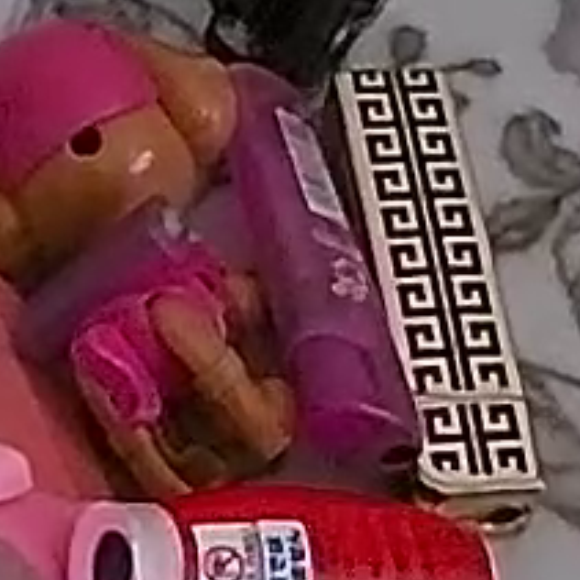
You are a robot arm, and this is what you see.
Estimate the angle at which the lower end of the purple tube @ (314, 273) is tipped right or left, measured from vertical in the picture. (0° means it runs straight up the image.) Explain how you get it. Ends: lower (375, 477); upper (247, 71)
Result: Right by 17°
